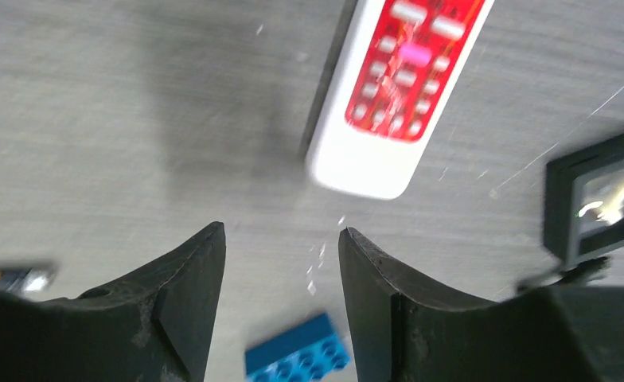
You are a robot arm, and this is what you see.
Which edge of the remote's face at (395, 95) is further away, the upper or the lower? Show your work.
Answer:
Normal (right, down, forward): (0.18, 0.45, -0.88)
Result: lower
